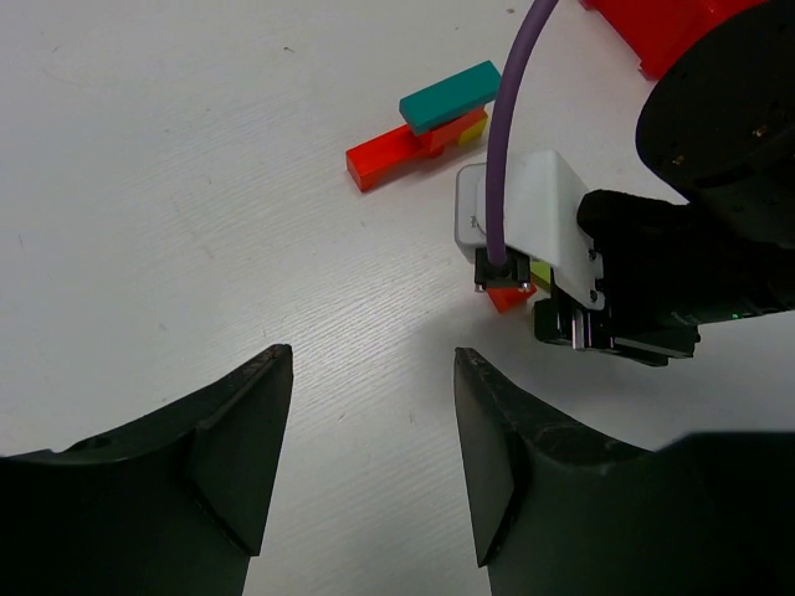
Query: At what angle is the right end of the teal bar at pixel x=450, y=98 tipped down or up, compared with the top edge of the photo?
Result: Up by 26 deg
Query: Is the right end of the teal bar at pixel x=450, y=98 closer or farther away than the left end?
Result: Farther away
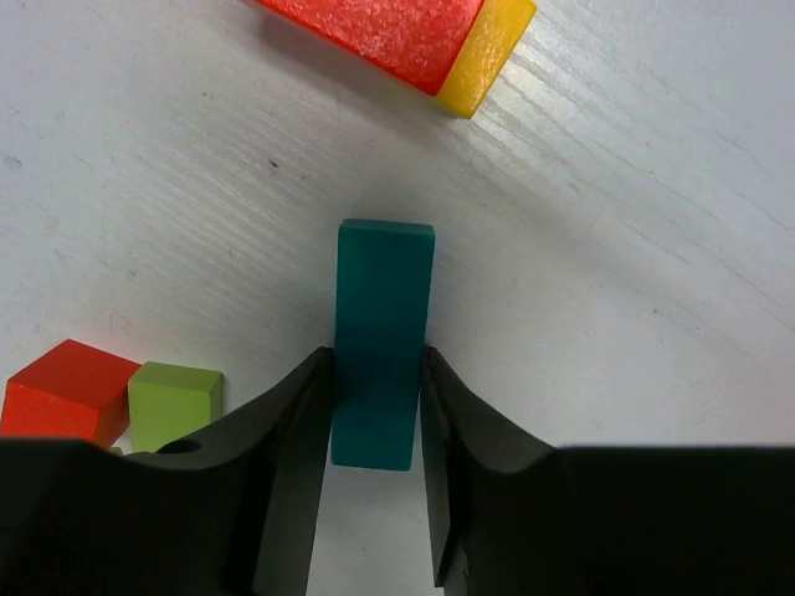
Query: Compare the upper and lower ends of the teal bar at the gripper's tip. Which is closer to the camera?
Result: The upper end
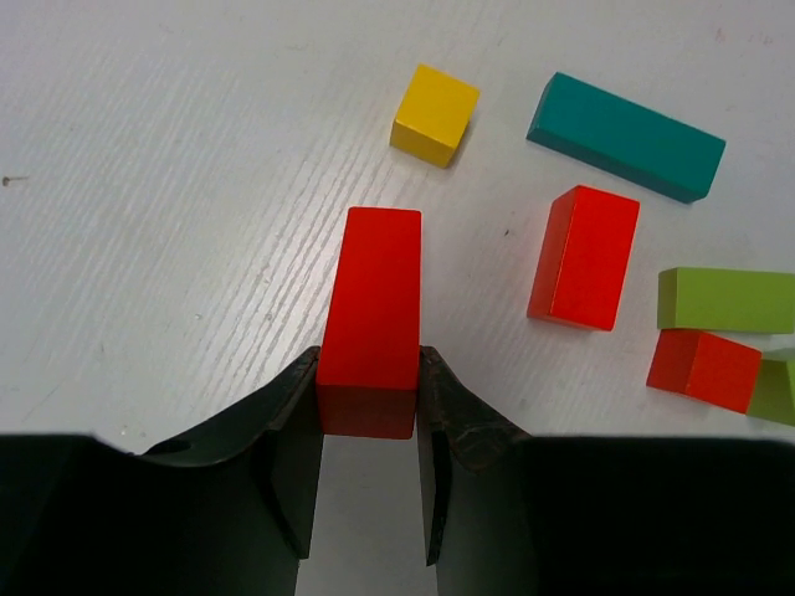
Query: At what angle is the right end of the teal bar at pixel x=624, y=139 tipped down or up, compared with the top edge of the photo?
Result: Down by 24 deg
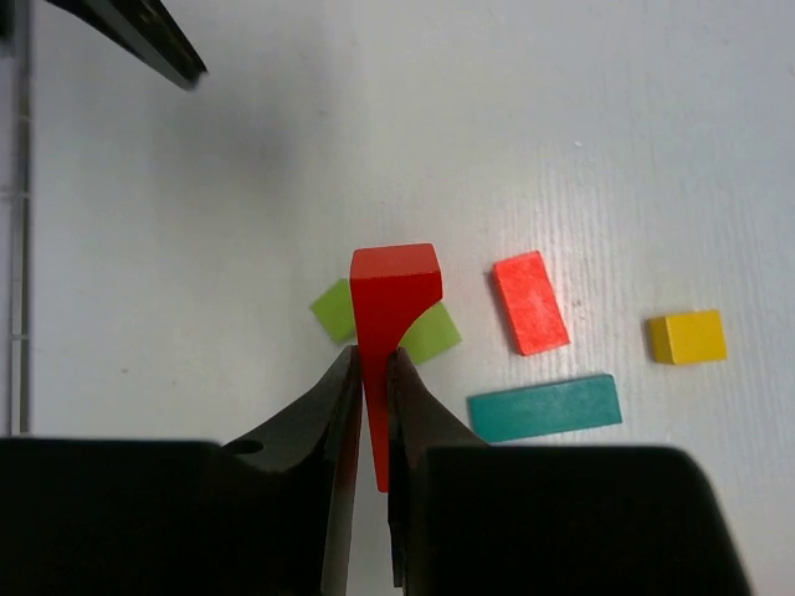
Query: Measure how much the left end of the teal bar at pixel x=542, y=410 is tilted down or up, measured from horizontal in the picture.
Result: Down by 9 deg
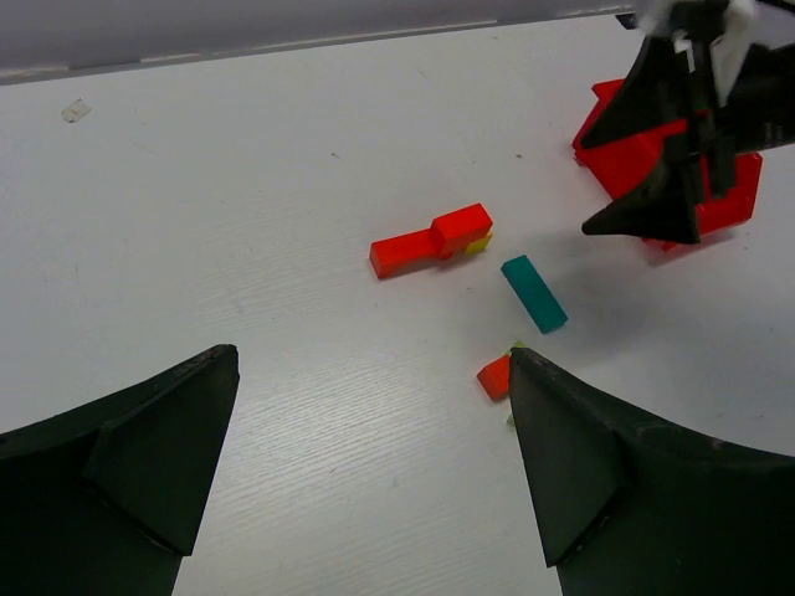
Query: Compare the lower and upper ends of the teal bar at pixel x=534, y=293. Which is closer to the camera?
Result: The lower end
